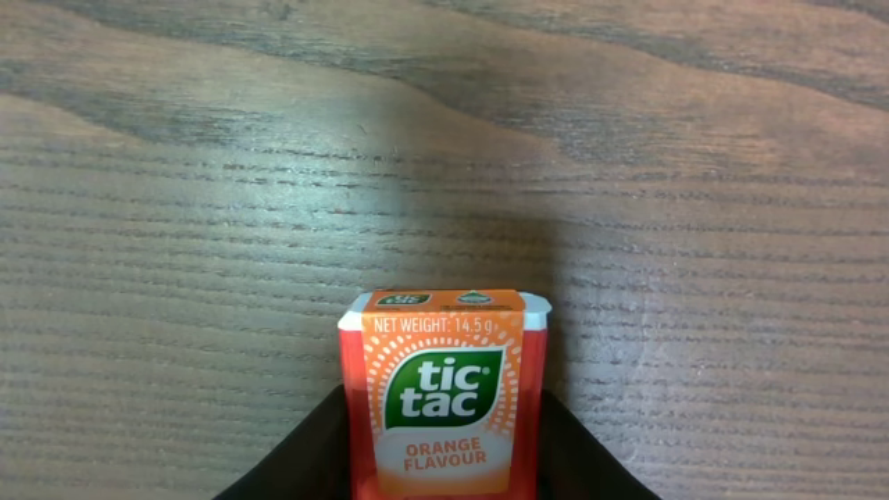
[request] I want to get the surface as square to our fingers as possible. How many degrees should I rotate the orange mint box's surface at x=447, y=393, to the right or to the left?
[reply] Turn it to the left by 4 degrees
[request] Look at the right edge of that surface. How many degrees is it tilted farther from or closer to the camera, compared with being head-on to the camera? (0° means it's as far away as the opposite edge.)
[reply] Farther from the camera by 1 degree
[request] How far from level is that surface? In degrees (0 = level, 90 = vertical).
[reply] 4 degrees
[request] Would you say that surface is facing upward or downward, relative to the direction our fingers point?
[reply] Upward
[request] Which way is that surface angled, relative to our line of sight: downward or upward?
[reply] Downward
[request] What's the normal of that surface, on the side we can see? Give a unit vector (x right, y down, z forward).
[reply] [0.02, 0.10, -0.99]
